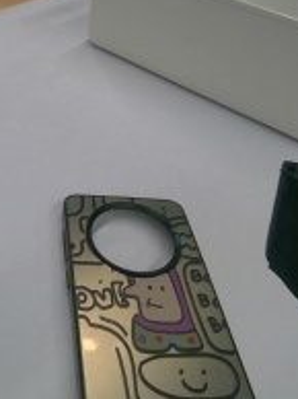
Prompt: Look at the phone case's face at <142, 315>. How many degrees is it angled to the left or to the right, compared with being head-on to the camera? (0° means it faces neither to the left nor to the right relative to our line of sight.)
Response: 18° to the right

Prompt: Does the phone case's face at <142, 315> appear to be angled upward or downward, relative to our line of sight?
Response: Upward

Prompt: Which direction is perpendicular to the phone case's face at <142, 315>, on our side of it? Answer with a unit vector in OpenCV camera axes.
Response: (0.25, -0.70, -0.66)

